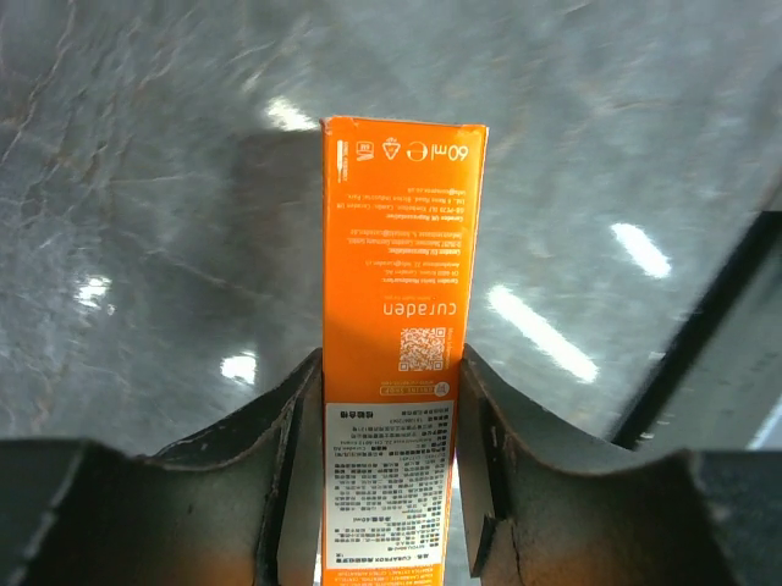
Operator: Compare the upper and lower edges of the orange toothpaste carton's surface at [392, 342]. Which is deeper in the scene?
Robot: Lower
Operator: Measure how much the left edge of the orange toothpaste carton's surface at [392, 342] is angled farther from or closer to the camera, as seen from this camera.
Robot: 8 deg closer
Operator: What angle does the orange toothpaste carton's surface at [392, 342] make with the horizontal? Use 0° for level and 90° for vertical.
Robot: 17 deg
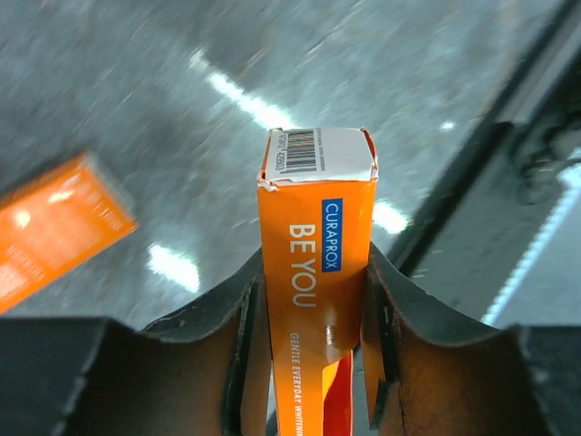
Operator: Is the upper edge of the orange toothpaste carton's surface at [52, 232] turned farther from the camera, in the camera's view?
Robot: No
